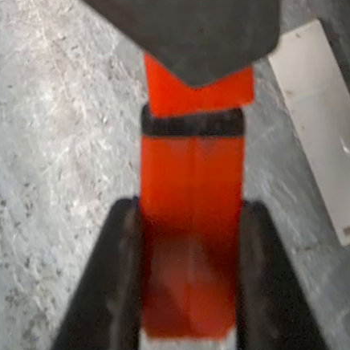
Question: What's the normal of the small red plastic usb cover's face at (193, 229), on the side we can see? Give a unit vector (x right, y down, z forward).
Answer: x=-0.03, y=0.48, z=-0.88

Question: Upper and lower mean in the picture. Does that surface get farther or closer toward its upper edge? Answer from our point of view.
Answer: Closer.

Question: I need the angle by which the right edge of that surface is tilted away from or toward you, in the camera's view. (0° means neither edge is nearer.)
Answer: 0 deg.

